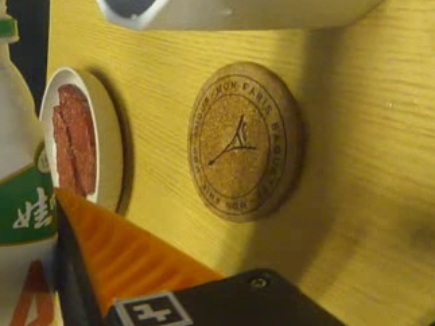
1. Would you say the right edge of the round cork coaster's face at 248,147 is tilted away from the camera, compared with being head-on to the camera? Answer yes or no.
no
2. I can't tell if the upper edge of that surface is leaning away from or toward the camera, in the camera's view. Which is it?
toward
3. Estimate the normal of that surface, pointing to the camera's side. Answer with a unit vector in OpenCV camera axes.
[-0.84, 0.11, -0.54]
